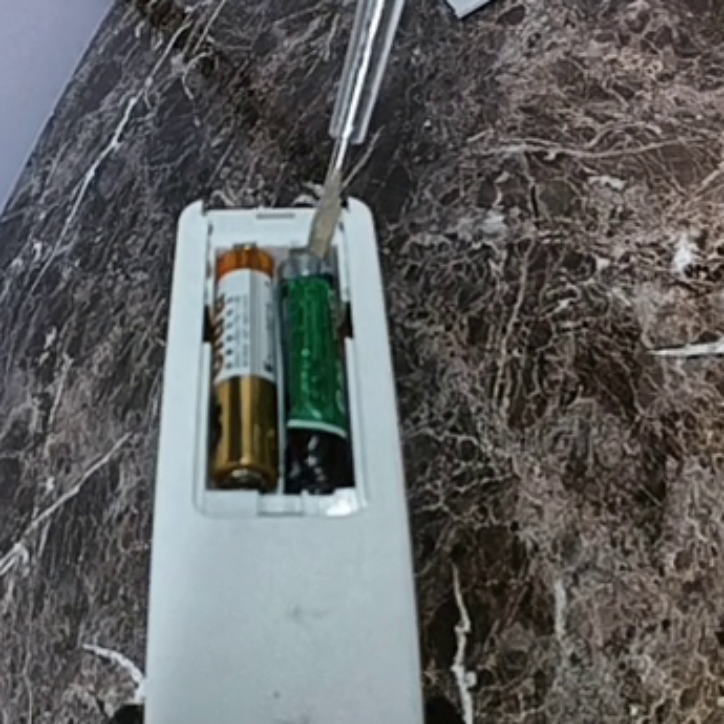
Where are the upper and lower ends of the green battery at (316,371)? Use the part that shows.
(310,250) and (320,492)
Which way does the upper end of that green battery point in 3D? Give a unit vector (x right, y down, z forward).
x=-0.07, y=-0.84, z=0.55
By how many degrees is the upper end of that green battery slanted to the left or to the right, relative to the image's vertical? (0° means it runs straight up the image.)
Left by 2°.
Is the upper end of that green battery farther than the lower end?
Yep.
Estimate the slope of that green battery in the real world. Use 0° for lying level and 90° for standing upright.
1°.
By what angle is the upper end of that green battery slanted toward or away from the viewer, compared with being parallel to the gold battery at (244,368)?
0°.
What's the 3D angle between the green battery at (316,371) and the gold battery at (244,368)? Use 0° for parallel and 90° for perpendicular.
1°.
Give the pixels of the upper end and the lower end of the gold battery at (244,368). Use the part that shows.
(245,246) and (244,490)
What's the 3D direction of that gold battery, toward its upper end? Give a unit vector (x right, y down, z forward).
x=-0.09, y=-0.84, z=0.54
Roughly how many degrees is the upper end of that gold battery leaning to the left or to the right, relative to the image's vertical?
0°.
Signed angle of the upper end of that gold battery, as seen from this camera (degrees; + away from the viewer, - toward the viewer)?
34
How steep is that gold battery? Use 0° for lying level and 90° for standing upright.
0°.
